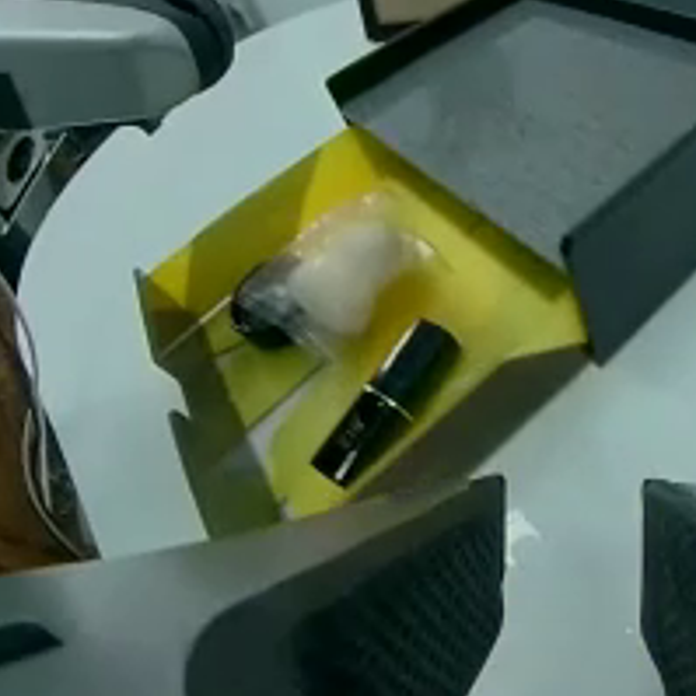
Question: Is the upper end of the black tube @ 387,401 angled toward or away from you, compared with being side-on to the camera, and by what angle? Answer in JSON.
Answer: {"direction": "away", "degrees": 3}

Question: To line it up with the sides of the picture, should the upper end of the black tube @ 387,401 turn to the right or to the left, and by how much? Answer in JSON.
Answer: {"turn": "left", "degrees": 38}

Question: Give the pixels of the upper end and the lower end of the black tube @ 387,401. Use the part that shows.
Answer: 444,329 and 329,478

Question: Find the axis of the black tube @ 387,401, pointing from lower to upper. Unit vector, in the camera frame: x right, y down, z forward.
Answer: [0.64, -0.77, 0.09]

